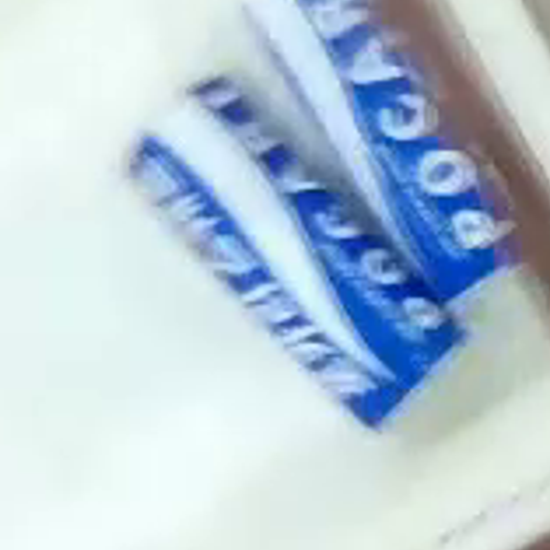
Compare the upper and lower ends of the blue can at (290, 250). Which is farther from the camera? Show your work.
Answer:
Ends: upper (163, 116); lower (422, 381)
Axis, lower to upper (right, down, forward): [-0.69, -0.69, 0.22]
Result: The upper end.
